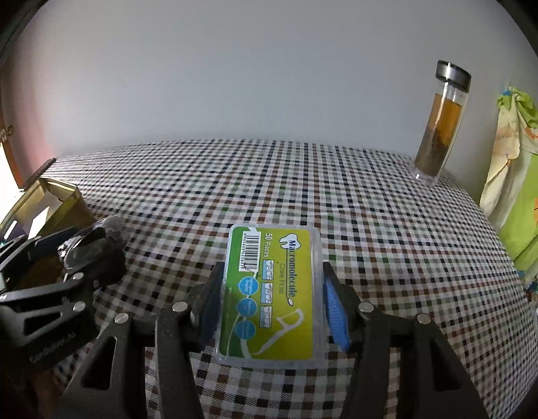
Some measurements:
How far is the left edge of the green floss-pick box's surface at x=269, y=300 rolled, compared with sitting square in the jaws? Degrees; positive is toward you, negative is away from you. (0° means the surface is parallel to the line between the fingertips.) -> -1
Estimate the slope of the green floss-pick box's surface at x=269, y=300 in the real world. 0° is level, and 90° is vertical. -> 13 degrees
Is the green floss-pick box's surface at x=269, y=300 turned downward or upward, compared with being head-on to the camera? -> up
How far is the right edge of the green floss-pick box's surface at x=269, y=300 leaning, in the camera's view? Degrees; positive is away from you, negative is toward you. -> -1
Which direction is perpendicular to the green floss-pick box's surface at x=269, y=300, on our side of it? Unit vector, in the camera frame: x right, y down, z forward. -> x=-0.02, y=-0.59, z=-0.81
